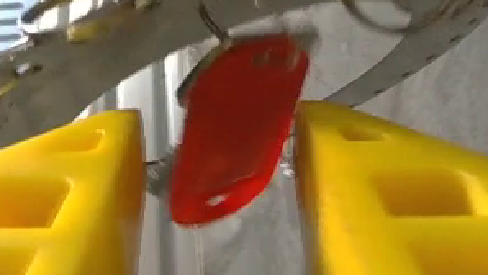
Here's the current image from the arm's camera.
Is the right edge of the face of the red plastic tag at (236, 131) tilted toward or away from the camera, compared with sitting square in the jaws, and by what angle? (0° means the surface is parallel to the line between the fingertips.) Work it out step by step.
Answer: Normal (right, down, forward): (0.24, 0.62, -0.75)
Line between the fingertips: (1.00, -0.02, 0.03)
Result: away by 11°
